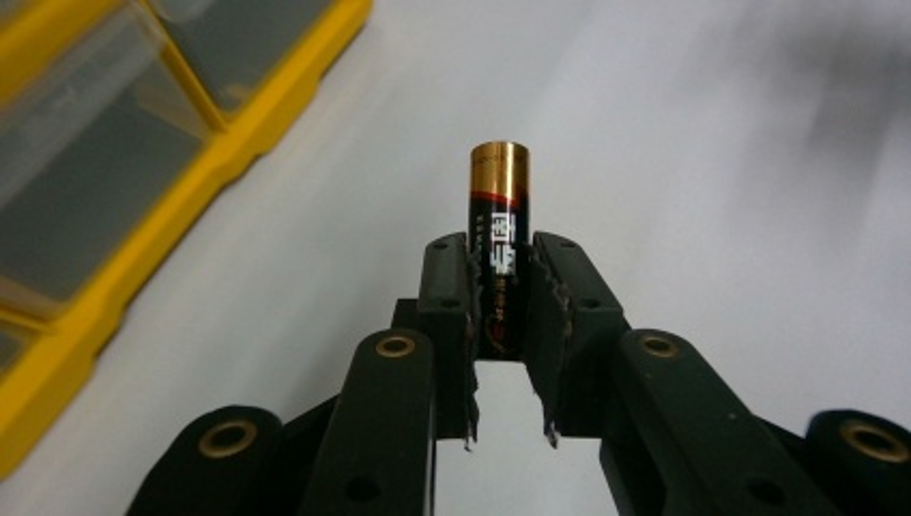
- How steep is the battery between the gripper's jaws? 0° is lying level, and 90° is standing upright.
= 17°
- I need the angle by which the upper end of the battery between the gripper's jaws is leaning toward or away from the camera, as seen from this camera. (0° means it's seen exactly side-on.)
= 6° away
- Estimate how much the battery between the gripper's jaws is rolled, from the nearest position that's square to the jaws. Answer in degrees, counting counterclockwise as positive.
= 1
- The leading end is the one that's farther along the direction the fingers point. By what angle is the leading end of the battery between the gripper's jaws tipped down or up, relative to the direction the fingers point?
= 67° up
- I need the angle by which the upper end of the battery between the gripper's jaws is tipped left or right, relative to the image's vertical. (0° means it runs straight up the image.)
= 1° left
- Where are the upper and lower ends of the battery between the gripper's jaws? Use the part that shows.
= 498,142 and 502,359
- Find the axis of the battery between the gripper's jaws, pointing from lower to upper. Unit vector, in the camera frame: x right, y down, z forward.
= [-0.01, -1.00, 0.09]
